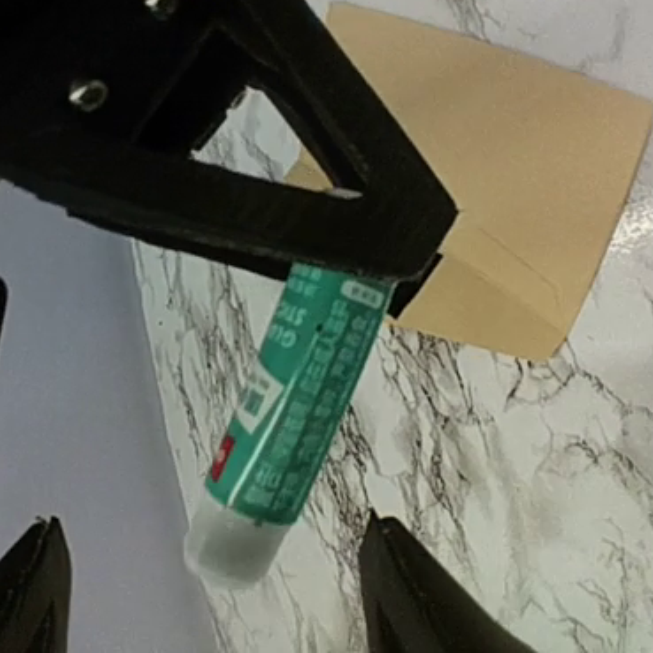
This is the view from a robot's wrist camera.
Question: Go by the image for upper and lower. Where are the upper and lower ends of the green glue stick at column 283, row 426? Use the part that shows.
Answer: column 347, row 266 and column 211, row 583

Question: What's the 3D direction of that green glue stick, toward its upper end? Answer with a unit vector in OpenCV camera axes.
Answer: (0.37, -0.93, -0.04)

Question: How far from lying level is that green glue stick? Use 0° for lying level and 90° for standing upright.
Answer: 24 degrees

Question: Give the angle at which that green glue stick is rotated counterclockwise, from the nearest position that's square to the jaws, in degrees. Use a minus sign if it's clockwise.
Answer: -25

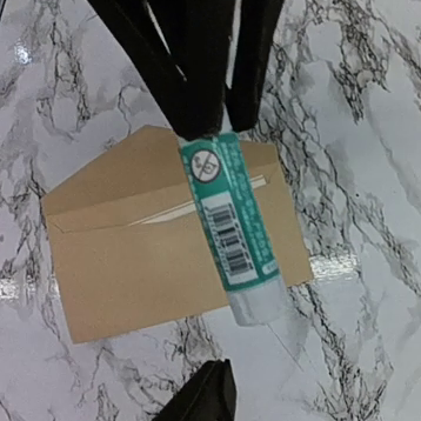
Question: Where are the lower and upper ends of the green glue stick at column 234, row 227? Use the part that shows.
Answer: column 265, row 323 and column 207, row 131

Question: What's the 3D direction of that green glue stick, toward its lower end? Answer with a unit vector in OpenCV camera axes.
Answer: (0.28, 0.96, 0.06)

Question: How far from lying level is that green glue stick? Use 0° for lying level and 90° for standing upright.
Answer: 13 degrees

